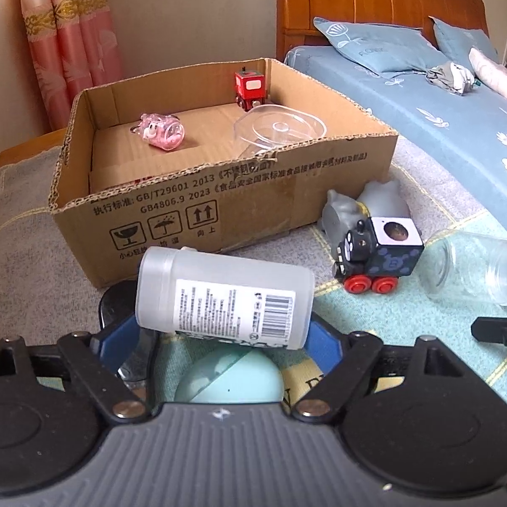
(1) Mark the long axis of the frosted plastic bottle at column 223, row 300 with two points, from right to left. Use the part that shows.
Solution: column 312, row 310 and column 136, row 287
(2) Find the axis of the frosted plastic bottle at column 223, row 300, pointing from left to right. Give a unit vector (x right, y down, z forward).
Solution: x=0.99, y=0.12, z=0.02
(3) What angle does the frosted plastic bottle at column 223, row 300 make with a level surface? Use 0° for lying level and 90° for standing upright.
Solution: 3 degrees.
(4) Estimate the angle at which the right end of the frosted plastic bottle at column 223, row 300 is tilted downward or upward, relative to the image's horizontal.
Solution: Down by 8 degrees.
